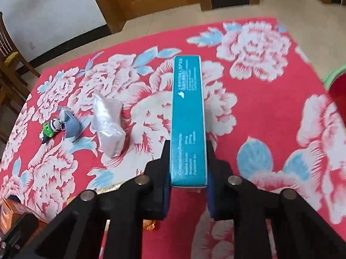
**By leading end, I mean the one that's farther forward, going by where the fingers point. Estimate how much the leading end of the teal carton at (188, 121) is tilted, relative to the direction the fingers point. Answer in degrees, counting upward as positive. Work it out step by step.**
Ends: upper (187, 55); lower (190, 187)
Axis, lower to upper (right, down, forward): x=0.02, y=-0.93, z=0.37
Fingers: x=0.07, y=-0.41, z=0.91
Result: 45

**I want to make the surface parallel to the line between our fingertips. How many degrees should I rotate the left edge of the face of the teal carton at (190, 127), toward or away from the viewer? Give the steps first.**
Normal (right, down, forward): x=-0.09, y=-0.37, z=-0.93
Line between the fingertips: x=1.00, y=0.01, z=-0.07
Result: turn it 2° toward the viewer

